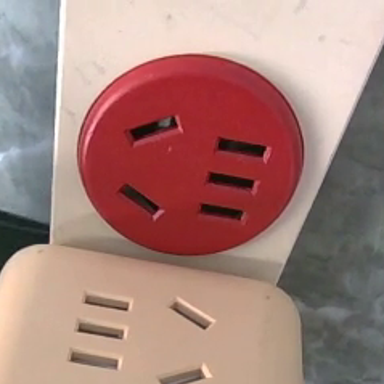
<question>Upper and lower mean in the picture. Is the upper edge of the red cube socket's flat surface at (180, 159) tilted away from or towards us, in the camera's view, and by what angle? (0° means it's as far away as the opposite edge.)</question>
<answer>34° towards</answer>
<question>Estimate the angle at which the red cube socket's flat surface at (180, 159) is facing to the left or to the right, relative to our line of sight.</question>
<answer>4° left</answer>
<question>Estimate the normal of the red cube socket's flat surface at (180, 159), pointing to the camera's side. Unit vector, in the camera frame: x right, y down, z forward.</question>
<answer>x=-0.04, y=0.60, z=-0.80</answer>
